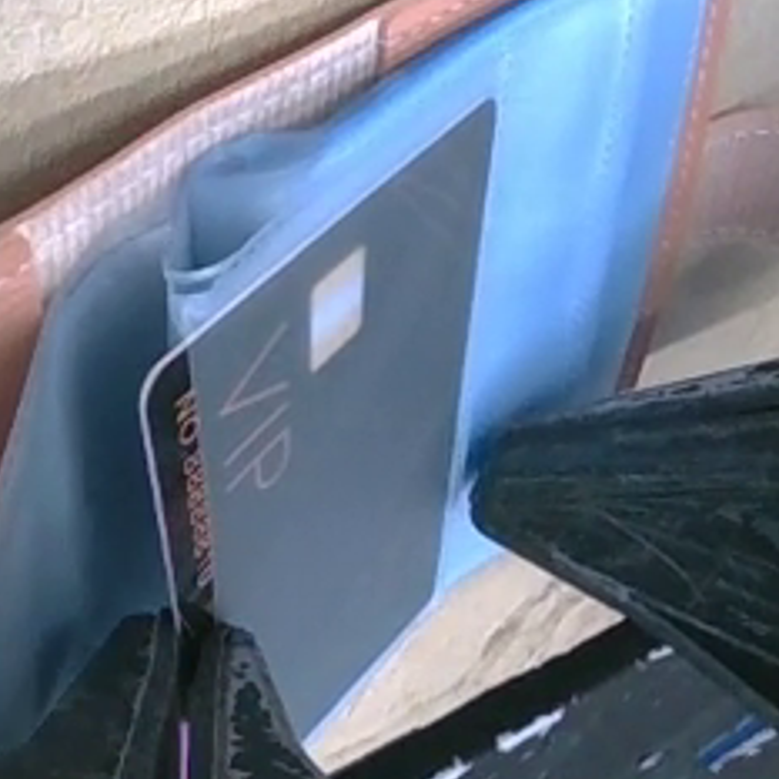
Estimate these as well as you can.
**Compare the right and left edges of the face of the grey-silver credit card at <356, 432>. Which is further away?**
the right edge

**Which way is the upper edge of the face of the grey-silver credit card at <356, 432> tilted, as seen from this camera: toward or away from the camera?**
toward the camera

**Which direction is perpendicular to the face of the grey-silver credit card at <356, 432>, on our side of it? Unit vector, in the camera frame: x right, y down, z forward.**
x=0.79, y=0.44, z=-0.42

